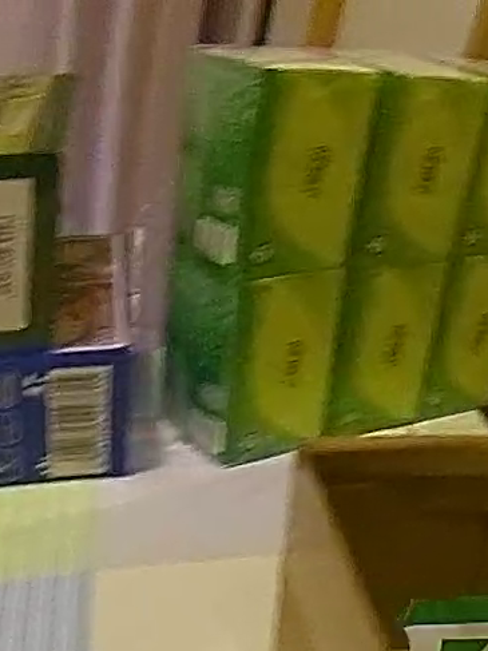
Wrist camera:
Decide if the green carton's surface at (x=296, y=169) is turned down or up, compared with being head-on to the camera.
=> Down
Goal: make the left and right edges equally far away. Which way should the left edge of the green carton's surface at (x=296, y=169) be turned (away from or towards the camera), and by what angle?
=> Turn it away from the camera by 30 deg
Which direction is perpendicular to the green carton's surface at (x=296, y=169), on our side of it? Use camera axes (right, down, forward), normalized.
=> [0.46, 0.33, -0.82]
